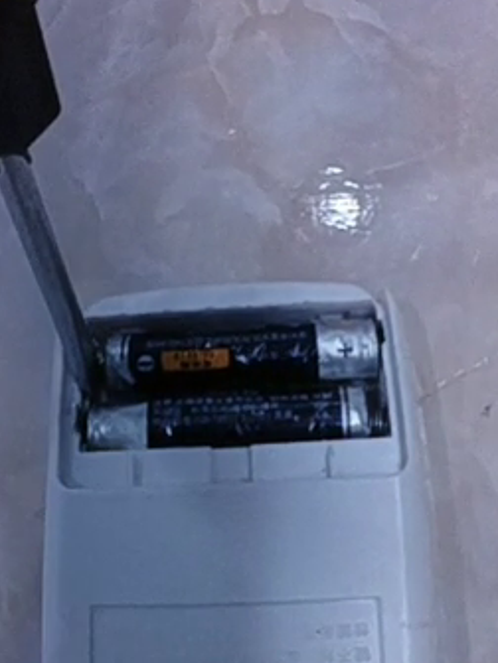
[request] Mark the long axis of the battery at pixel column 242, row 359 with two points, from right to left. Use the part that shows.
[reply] column 379, row 348 and column 105, row 371
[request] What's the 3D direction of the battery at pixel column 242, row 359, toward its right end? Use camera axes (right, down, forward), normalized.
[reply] [1.00, -0.08, 0.01]
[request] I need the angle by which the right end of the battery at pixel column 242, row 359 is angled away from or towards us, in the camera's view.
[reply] 0°
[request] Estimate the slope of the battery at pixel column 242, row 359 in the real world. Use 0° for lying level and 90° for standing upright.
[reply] 17°
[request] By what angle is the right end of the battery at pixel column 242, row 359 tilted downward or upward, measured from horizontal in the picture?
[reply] 5° up
